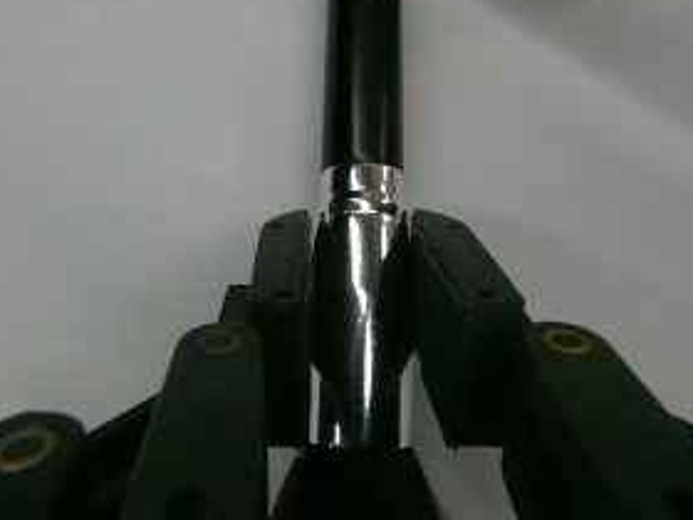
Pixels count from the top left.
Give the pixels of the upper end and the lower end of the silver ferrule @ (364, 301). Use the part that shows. (366, 164) and (362, 448)
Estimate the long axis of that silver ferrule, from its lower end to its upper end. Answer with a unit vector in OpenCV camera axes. [0.02, -0.98, 0.18]
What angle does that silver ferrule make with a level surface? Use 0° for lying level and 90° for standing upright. 1 degree
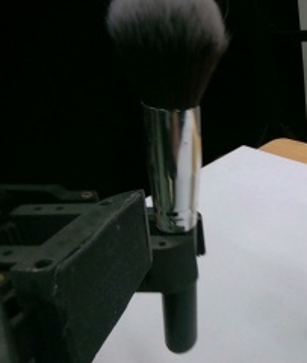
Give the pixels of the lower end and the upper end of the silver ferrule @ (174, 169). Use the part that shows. (177, 232) and (172, 104)
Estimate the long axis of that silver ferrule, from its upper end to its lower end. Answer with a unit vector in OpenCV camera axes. [0.06, 0.88, 0.48]
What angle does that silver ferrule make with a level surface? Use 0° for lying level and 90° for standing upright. 75 degrees
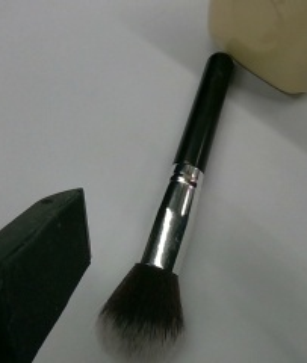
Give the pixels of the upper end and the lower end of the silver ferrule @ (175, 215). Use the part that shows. (190, 165) and (160, 268)
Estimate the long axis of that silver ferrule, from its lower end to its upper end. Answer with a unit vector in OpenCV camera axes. [0.30, -0.88, 0.37]
